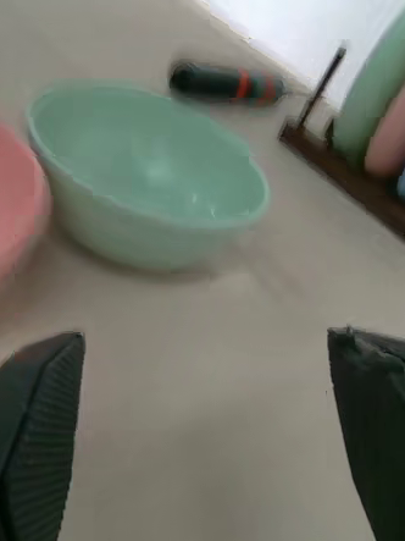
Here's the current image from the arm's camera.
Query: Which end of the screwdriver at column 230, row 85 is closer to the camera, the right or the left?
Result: the left end
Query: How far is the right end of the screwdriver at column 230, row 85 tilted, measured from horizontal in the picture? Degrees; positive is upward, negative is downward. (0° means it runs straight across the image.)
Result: -8
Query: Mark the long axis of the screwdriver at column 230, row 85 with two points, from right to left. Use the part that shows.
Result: column 291, row 93 and column 169, row 77
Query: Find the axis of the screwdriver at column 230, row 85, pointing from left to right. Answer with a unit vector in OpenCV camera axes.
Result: (0.76, -0.12, 0.64)
